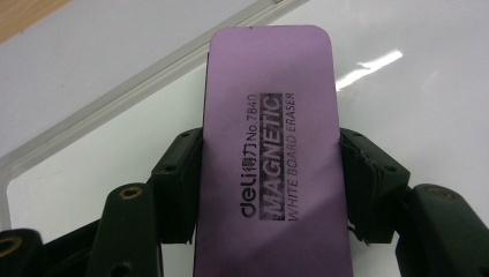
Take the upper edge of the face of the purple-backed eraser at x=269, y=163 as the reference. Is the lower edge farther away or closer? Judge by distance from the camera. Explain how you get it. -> Normal (right, down, forward): (-0.06, -0.27, -0.96)
Result: closer
